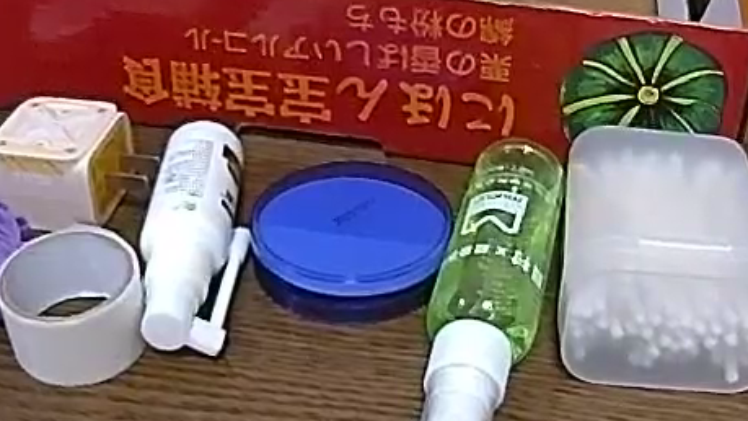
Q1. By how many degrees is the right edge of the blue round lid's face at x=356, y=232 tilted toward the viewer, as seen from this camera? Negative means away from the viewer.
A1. -3

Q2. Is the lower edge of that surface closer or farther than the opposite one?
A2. Closer

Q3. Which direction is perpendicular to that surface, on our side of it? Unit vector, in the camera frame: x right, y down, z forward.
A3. [0.04, -0.78, -0.63]

